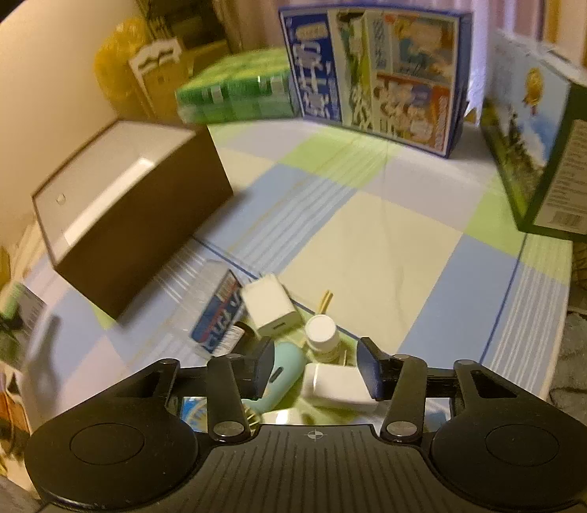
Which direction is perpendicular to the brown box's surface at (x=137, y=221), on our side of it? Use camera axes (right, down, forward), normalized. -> x=0.79, y=0.41, z=-0.46
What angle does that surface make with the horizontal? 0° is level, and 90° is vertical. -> 88 degrees
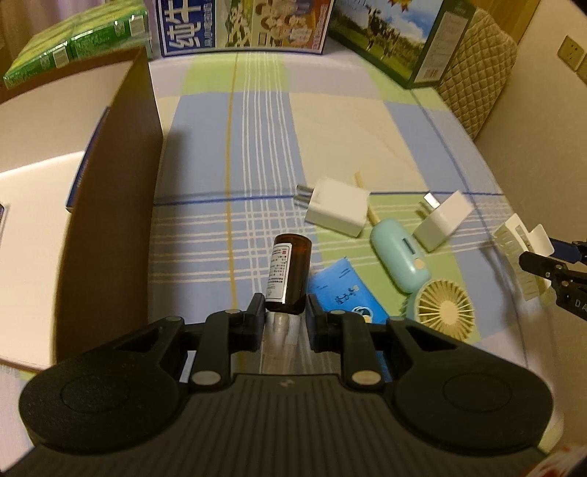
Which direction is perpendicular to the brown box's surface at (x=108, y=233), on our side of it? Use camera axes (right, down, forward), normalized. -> x=0.97, y=-0.07, z=0.24
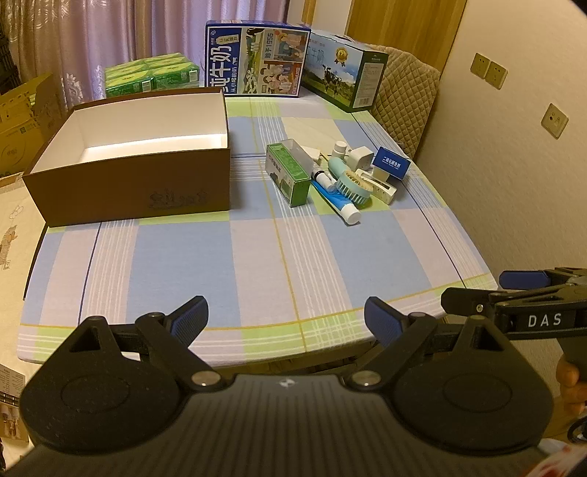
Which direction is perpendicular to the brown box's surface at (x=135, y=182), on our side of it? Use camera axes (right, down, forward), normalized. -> x=0.24, y=0.77, z=-0.59
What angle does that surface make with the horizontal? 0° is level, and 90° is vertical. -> 89 degrees
